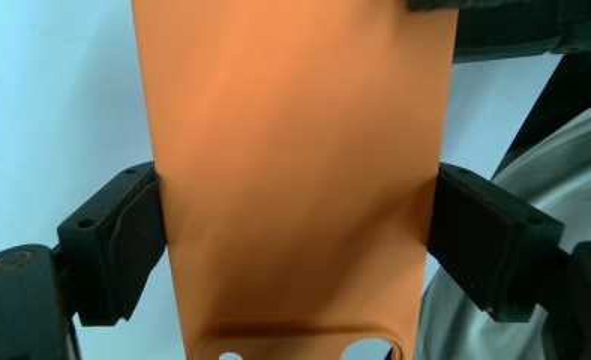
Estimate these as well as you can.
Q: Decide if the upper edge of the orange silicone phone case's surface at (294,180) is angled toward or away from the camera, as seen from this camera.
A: Toward the camera.
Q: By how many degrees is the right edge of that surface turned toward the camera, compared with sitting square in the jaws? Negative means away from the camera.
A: -1
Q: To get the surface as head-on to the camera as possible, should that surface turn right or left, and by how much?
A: Turn it 5° left.
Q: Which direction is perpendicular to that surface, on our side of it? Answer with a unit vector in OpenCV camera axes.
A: (0.08, 0.29, -0.95)
